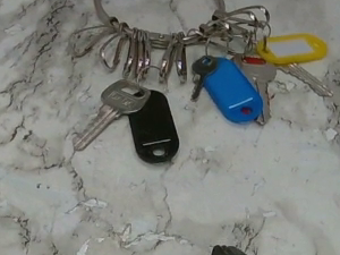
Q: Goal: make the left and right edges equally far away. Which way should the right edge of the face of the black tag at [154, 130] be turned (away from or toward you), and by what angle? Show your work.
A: Normal (right, down, forward): x=0.03, y=-0.64, z=-0.77
Result: 0°
